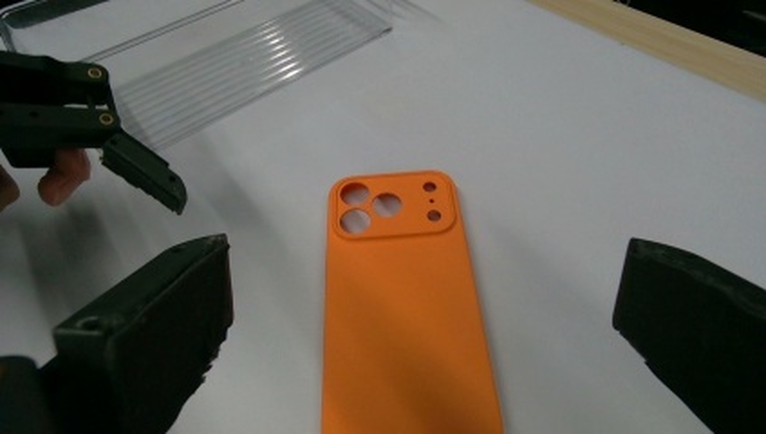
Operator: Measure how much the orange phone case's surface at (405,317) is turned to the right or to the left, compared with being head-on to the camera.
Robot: left by 2 degrees
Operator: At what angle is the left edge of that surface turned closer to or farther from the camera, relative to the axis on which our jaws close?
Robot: farther by 5 degrees
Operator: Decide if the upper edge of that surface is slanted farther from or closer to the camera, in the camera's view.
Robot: farther
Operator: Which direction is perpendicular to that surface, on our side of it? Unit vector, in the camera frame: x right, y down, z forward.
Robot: x=-0.09, y=-0.55, z=-0.83
